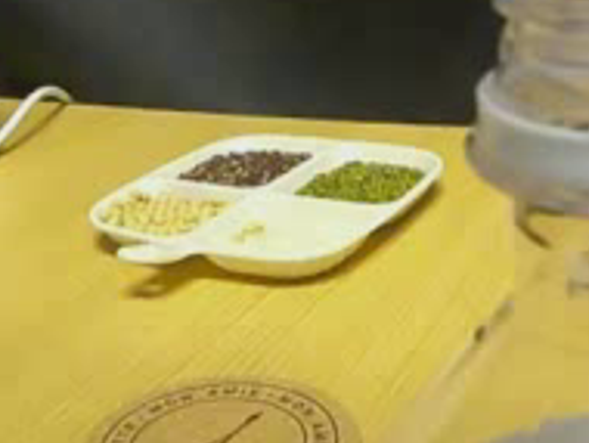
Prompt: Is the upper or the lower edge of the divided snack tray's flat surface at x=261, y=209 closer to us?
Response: lower

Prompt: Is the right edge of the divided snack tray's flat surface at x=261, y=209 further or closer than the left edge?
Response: closer

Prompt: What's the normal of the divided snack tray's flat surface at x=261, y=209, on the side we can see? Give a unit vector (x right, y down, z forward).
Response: [-0.13, -0.91, -0.39]

